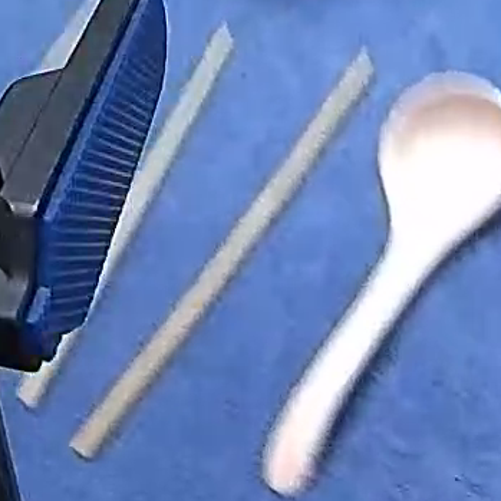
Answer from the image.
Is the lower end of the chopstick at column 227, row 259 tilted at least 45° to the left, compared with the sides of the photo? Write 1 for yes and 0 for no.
0

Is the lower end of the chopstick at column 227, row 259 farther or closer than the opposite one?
closer

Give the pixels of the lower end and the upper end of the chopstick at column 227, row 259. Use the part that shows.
column 76, row 453 and column 372, row 55

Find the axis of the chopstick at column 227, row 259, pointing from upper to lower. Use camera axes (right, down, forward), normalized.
(-0.56, 0.81, -0.18)

